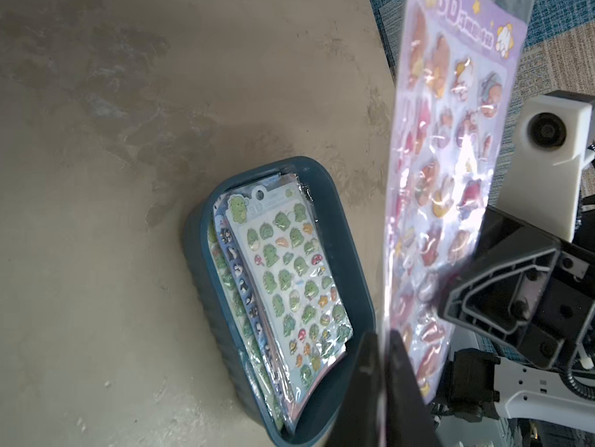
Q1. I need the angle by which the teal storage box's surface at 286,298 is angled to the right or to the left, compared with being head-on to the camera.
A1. 40 degrees right

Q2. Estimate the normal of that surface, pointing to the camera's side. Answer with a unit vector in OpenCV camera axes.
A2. (0.66, -0.11, -0.74)

